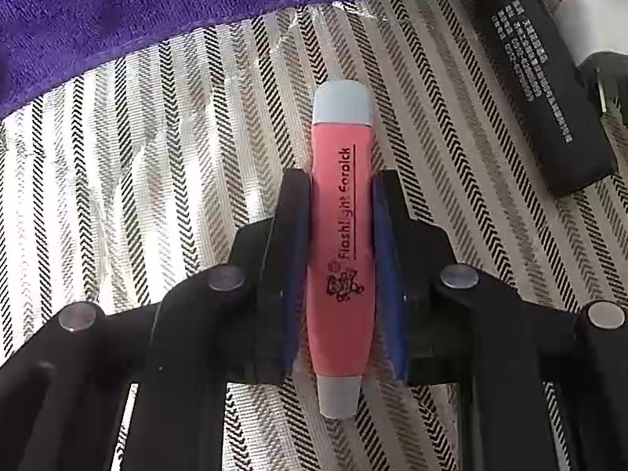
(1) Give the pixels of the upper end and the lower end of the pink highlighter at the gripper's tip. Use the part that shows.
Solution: (x=342, y=80) and (x=339, y=420)
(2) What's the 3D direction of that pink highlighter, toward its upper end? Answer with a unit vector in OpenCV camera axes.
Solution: (0.02, -0.99, 0.12)
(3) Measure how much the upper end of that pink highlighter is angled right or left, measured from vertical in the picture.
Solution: 0 degrees.
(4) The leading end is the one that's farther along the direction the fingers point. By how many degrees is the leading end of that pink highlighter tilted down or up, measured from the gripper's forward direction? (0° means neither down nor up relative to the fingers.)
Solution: 47 degrees up.
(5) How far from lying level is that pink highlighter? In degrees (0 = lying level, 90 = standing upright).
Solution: 4 degrees.
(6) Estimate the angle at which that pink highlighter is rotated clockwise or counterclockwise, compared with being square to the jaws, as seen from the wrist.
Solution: 1 degree clockwise.
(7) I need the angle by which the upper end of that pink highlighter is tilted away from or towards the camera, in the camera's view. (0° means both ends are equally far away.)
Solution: 6 degrees away from the camera.
